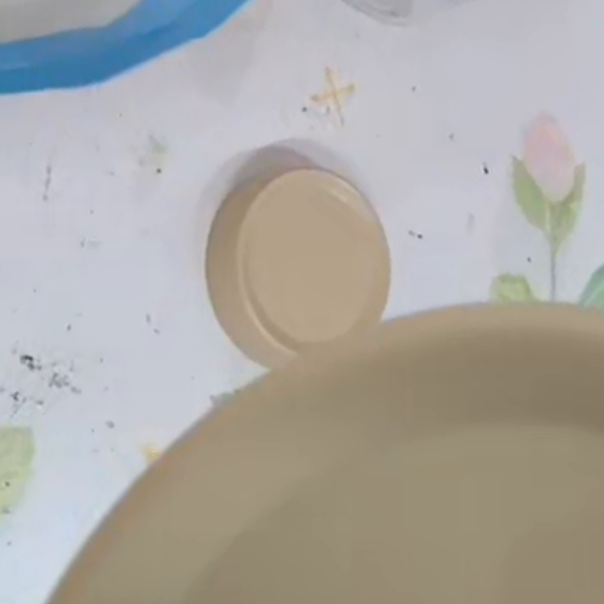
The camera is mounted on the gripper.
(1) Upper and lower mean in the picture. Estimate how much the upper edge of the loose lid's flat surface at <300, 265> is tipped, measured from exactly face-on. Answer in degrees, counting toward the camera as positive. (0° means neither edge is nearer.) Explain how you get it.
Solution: Normal (right, down, forward): [0.54, -0.10, -0.84]
Result: -8
